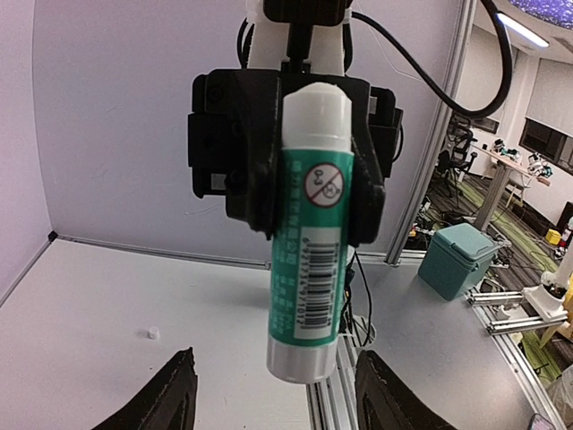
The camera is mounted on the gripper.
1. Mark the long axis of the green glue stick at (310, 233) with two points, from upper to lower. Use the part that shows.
(318, 82) and (297, 383)
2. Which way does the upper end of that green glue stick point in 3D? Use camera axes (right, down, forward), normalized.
[0.06, -0.99, -0.09]
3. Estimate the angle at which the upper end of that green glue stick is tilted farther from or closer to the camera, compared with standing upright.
farther from the camera by 23 deg
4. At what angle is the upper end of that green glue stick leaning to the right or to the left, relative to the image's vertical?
to the right by 4 deg
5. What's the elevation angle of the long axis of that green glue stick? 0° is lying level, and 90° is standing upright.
65 deg
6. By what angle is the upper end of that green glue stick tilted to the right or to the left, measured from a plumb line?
to the left by 10 deg
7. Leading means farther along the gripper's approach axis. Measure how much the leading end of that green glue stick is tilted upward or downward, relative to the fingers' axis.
upward by 69 deg
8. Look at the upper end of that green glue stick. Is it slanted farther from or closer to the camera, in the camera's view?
closer to the camera
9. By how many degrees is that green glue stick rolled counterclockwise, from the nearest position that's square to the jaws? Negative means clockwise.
-4
